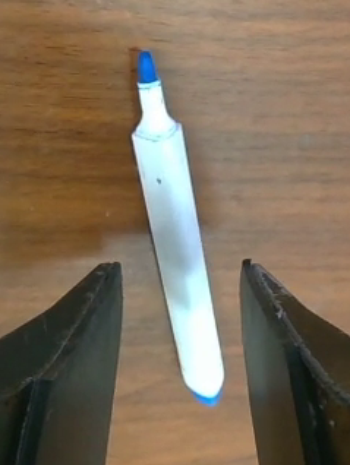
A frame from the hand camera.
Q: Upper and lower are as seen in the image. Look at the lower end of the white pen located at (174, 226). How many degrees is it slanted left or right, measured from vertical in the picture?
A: Right by 11°.
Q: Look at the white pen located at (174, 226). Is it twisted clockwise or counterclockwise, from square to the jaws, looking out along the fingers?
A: Counterclockwise.
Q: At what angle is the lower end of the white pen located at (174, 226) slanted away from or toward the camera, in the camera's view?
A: Away from the camera by 36°.
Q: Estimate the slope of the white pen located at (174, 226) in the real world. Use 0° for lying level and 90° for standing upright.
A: 1°.
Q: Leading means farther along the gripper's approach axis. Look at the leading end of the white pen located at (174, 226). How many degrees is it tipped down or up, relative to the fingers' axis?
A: Up by 70°.
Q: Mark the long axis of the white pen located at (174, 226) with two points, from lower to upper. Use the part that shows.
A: (209, 405) and (140, 52)
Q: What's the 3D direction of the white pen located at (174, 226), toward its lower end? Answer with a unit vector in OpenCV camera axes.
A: x=0.16, y=0.83, z=0.54
